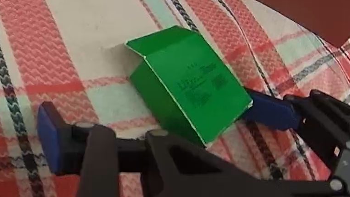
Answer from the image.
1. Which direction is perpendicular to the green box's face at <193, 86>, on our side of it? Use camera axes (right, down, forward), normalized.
(0.50, -0.50, -0.71)
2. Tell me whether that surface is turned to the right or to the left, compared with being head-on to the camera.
Right
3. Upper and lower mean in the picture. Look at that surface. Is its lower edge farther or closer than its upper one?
Closer
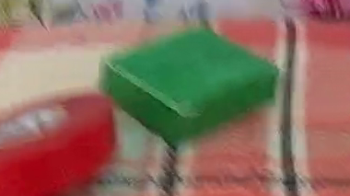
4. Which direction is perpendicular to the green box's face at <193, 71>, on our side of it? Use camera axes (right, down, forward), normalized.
(0.00, -0.85, -0.52)
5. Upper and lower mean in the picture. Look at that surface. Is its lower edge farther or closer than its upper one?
Closer
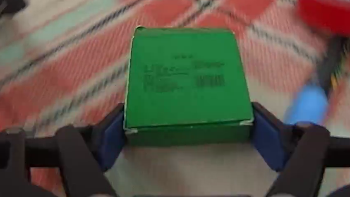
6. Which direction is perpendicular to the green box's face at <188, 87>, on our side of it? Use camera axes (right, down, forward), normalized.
(-0.05, -0.56, -0.83)
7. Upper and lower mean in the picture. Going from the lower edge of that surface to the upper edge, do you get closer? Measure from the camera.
No
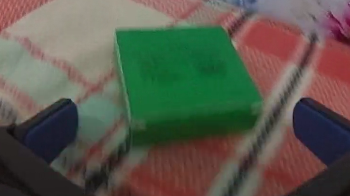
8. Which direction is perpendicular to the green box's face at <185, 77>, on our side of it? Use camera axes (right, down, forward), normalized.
(0.09, -0.66, -0.75)
